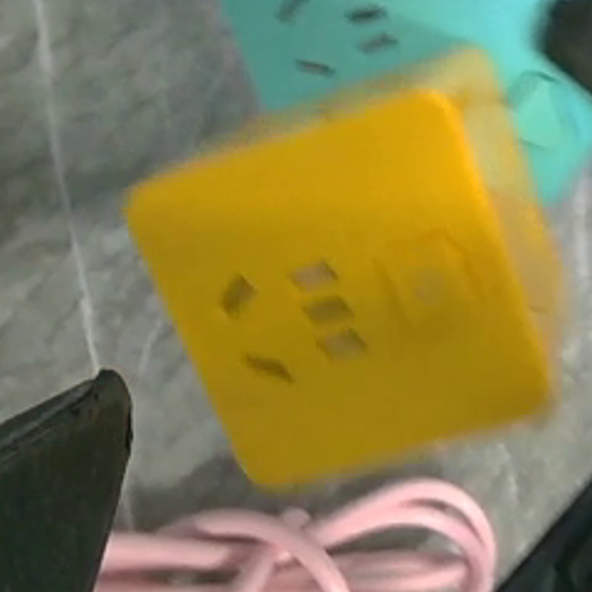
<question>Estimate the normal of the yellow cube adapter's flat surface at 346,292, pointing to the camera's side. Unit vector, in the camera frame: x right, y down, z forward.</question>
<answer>(-0.24, 0.37, -0.90)</answer>
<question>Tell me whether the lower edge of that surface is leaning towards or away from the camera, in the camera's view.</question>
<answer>Away</answer>
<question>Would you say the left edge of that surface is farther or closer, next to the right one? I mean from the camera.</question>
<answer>Farther</answer>
